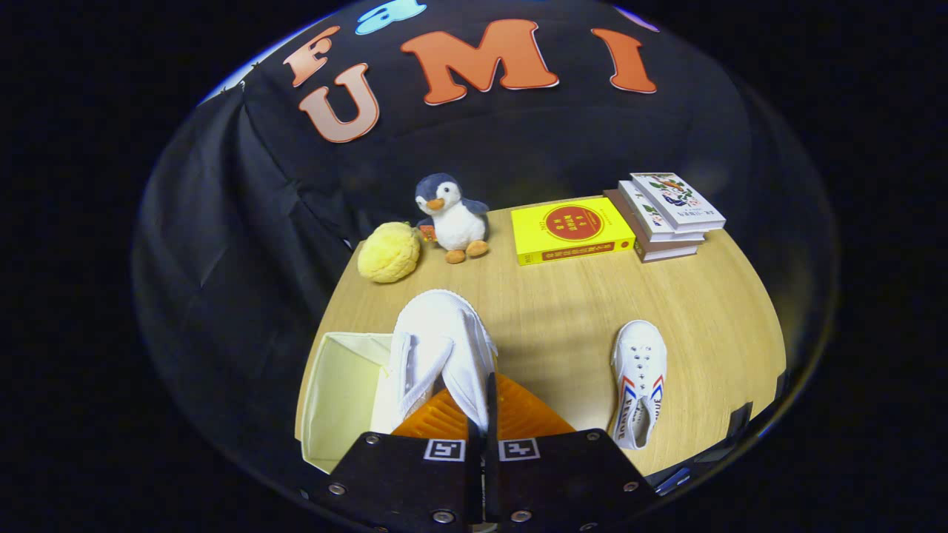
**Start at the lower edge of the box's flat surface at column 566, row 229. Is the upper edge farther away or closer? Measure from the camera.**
farther away

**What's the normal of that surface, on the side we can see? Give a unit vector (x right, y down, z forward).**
x=-0.28, y=-0.64, z=-0.72

